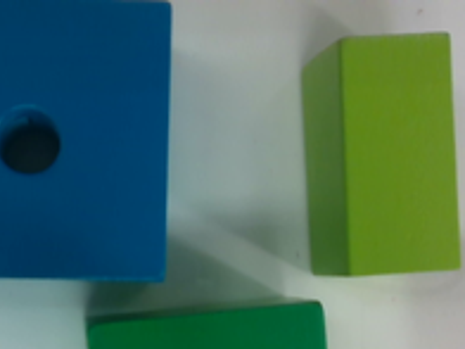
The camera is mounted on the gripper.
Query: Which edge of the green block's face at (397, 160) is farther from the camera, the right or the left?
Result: Right.
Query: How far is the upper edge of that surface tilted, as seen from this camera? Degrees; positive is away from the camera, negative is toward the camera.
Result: 7
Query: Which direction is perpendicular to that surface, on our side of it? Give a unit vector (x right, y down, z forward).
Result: x=0.20, y=-0.11, z=-0.97
